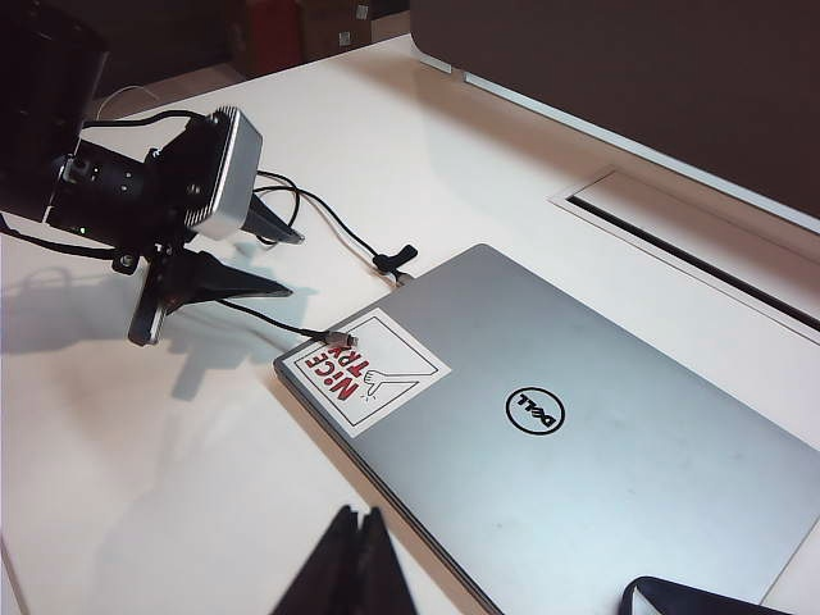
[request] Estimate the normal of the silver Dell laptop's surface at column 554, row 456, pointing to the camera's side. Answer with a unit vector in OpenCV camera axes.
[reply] (-0.01, -0.73, -0.69)
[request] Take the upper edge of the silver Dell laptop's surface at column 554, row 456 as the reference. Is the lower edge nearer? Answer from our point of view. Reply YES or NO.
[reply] YES
